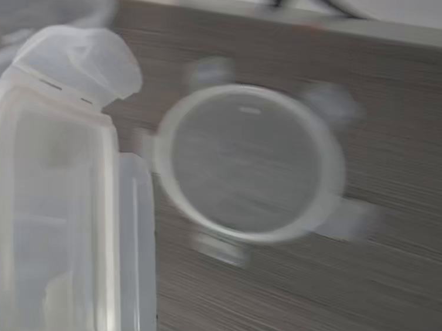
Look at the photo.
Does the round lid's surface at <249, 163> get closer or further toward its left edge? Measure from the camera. closer
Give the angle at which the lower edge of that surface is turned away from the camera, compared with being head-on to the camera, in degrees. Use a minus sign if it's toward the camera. -21
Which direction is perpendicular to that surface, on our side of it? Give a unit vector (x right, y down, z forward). x=0.15, y=-0.35, z=-0.92
